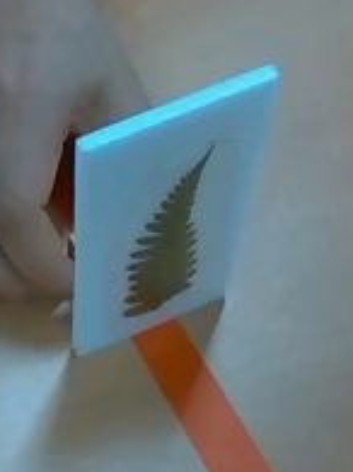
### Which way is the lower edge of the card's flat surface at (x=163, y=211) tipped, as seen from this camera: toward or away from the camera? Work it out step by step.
Normal (right, down, forward): [0.52, 0.70, -0.50]
Result: Away

